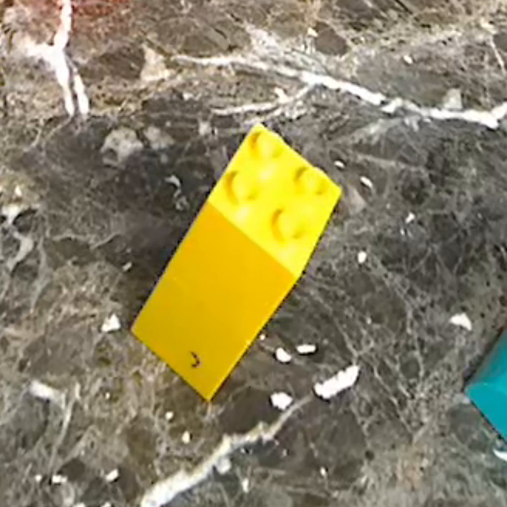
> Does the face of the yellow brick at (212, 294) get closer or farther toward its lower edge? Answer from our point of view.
farther
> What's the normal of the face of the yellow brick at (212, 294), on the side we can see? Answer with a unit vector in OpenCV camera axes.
(-0.45, 0.69, -0.57)
